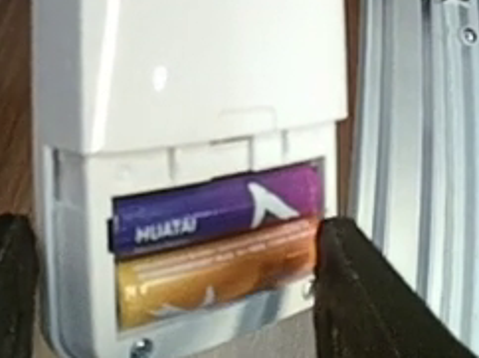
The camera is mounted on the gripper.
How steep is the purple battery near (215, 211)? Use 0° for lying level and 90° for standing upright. 10°.
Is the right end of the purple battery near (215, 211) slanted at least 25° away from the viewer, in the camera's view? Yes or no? Yes.
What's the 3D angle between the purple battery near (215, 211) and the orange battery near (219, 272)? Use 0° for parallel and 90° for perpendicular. 1°.
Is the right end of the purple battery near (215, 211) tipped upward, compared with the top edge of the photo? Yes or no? Yes.
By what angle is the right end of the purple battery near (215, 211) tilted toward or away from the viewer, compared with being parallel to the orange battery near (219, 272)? 0°.
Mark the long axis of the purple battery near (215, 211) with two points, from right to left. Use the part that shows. (322, 187) and (107, 229)
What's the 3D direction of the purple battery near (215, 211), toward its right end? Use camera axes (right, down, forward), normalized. (0.75, -0.13, 0.65)
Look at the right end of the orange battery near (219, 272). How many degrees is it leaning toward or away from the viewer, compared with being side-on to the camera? 37° away.
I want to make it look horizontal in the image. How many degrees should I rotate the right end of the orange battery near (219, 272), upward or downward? Turn it 15° down.
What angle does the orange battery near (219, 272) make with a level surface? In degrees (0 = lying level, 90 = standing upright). 9°.
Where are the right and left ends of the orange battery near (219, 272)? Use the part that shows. (324, 240) and (112, 297)
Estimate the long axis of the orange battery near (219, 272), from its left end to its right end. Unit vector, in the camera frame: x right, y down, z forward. (0.76, -0.14, 0.64)
